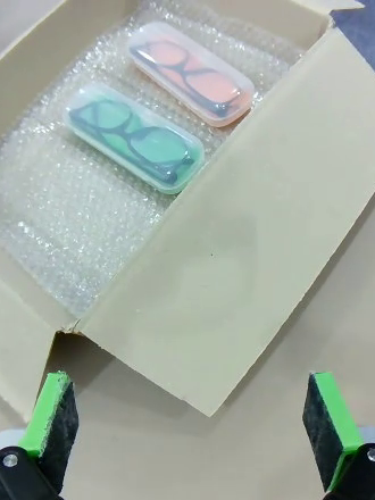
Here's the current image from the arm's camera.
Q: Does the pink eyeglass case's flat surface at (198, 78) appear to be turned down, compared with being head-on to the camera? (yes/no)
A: no
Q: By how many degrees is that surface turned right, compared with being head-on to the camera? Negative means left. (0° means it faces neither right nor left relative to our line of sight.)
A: -10
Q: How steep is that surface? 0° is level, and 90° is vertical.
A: 2°
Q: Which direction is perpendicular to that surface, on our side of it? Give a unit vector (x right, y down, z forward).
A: [-0.16, -0.29, -0.94]
